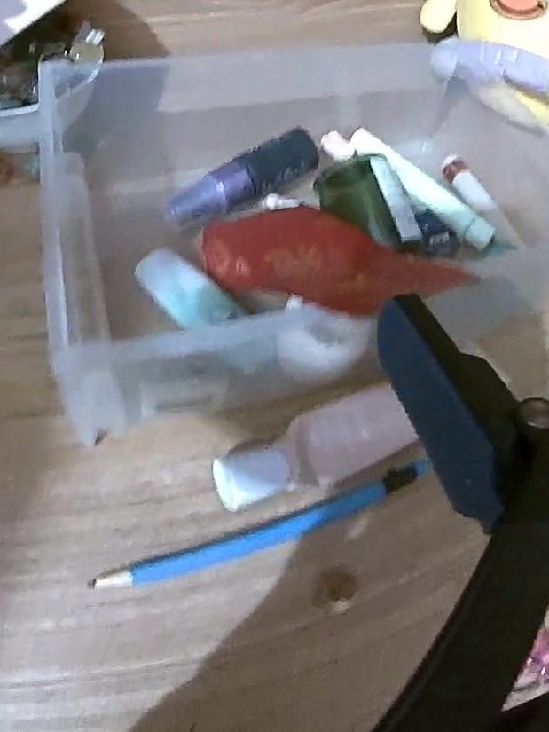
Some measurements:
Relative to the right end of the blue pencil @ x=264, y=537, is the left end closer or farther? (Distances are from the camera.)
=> Closer.
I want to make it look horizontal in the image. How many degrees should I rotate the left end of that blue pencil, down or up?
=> Turn it up by 19 degrees.
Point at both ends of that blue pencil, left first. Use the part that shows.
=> x=89, y=583 and x=430, y=464
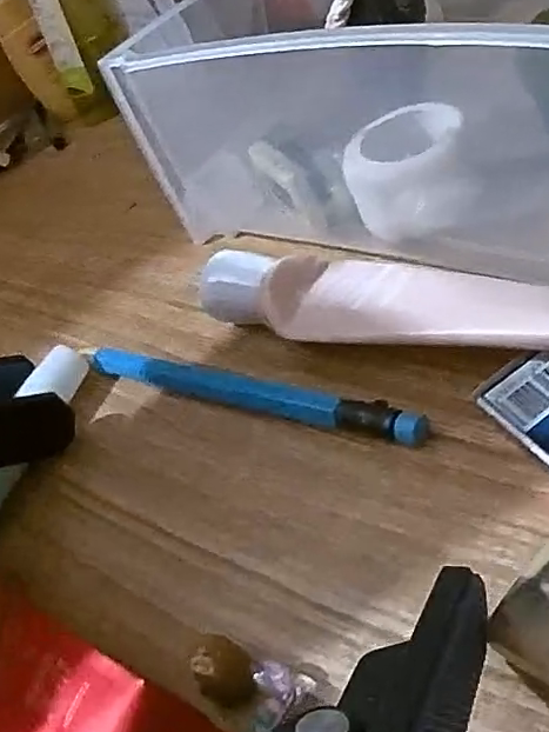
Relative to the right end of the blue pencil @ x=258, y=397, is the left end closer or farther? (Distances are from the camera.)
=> Farther.
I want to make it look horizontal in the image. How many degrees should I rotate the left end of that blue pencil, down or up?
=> Turn it down by 13 degrees.
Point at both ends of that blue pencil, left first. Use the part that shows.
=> x=90, y=357 and x=430, y=434
